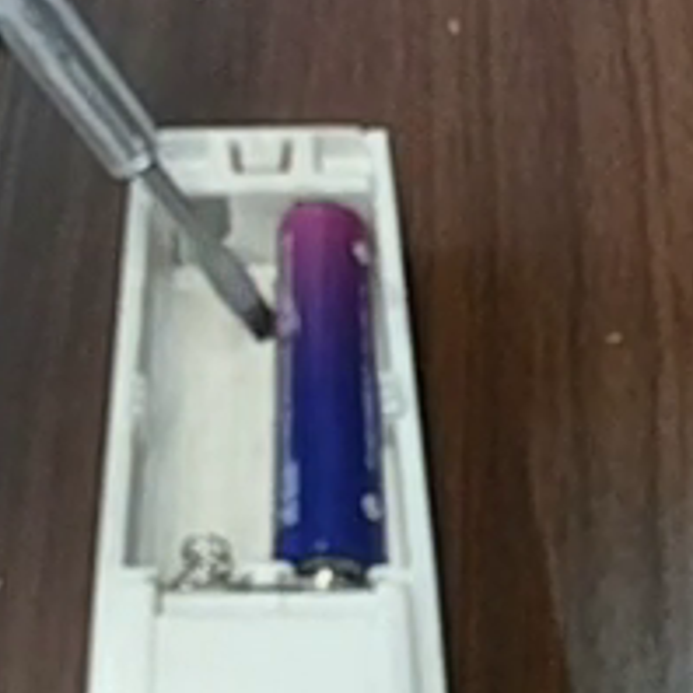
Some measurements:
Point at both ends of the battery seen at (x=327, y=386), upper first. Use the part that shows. (x=328, y=200) and (x=325, y=572)
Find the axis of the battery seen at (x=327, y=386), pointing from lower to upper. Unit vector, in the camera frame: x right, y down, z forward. (-0.01, -0.79, 0.62)
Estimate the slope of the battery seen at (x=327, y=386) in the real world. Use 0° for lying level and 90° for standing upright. 5 degrees.
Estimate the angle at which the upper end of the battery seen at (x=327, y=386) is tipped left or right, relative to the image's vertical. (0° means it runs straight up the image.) 0 degrees.
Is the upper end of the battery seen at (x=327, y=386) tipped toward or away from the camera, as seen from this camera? Away.
